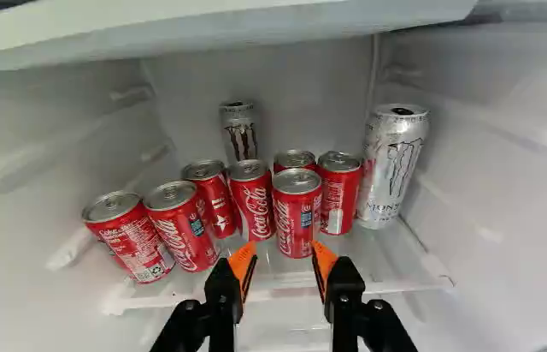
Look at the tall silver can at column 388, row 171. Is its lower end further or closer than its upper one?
further
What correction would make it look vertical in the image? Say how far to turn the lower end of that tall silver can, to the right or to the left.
turn it right by 13°
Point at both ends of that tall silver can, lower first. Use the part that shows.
column 374, row 230 and column 404, row 103
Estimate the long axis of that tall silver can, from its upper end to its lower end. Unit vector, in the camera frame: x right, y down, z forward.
[0.08, 0.92, 0.39]
